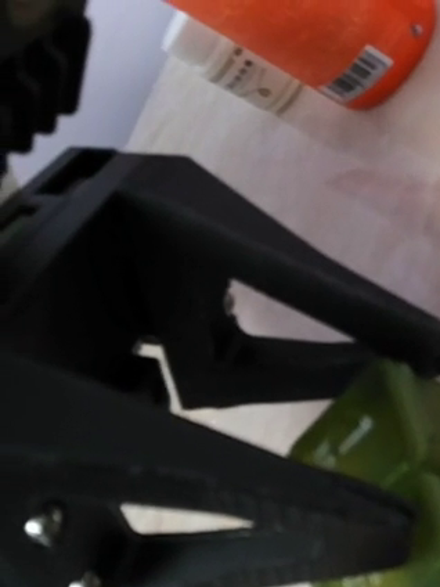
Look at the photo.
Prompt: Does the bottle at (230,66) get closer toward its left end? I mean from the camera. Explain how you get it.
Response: Ends: left (168,27); right (291,105)
Axis, right to left (right, down, forward): [-0.85, -0.39, -0.36]
Result: yes

